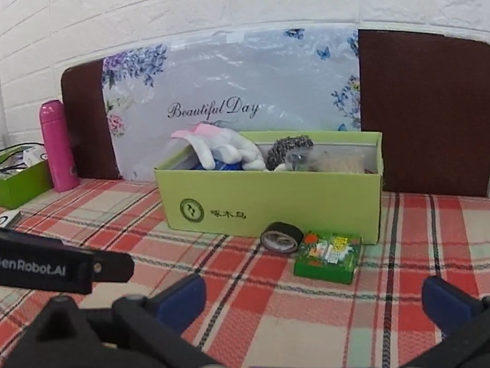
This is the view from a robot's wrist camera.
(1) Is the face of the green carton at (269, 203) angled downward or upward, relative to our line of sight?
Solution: Downward
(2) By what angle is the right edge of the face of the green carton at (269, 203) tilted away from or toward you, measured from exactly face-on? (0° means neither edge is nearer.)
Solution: 20 degrees toward me
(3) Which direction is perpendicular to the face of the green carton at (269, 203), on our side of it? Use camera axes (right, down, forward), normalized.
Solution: x=-0.36, y=0.43, z=-0.83
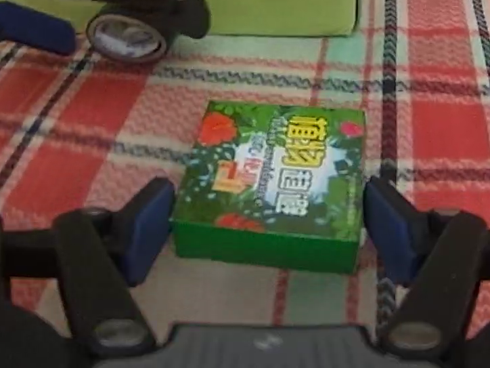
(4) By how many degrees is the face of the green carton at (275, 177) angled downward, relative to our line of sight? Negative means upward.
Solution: -35
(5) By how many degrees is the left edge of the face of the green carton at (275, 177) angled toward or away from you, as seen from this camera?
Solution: 1 degree away from me
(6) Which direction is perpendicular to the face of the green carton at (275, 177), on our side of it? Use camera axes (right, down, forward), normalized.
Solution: x=-0.06, y=-0.57, z=-0.82
